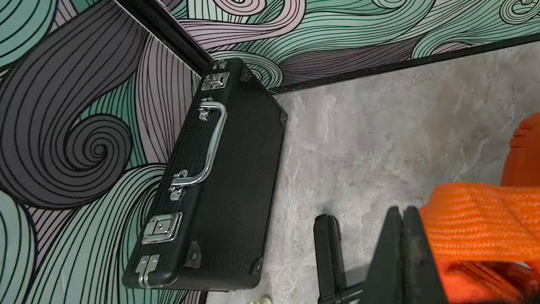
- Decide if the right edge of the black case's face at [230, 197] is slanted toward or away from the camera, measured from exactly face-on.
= Away from the camera
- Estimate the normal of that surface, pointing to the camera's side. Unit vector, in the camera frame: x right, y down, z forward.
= [0.90, -0.04, -0.43]
